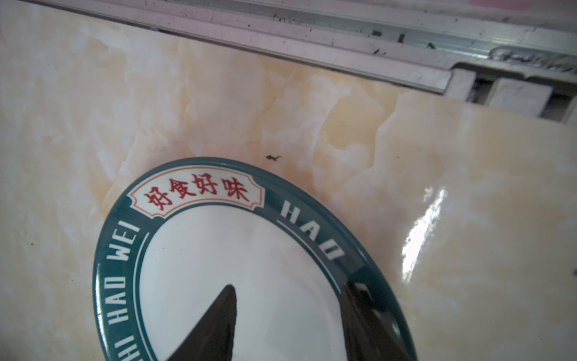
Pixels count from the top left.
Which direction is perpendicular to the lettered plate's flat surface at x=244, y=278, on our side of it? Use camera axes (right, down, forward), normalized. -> (-0.31, 0.12, -0.94)
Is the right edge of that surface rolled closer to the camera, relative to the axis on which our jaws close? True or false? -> true
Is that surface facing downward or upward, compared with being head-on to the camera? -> down
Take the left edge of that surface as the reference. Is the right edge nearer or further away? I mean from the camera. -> nearer
